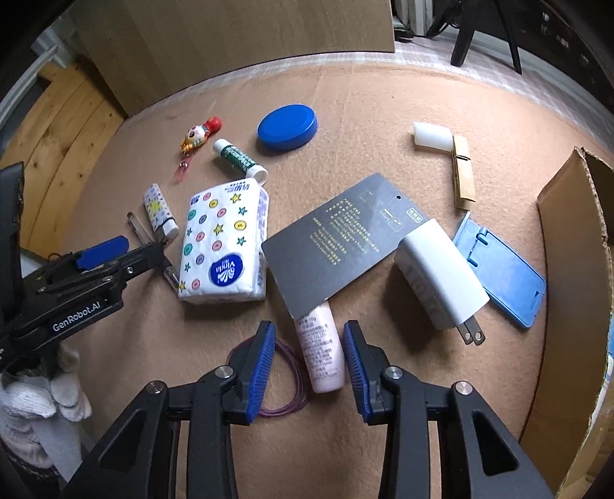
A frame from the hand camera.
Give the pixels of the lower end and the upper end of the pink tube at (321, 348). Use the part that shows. (333, 391) and (310, 305)
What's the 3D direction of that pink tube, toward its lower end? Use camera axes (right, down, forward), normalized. (0.25, 0.92, -0.30)
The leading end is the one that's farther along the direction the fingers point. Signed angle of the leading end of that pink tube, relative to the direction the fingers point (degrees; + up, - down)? 61
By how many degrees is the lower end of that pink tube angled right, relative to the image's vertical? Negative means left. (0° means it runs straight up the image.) 15
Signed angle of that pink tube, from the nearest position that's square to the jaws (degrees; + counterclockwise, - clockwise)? 17
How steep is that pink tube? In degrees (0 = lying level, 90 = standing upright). 6 deg
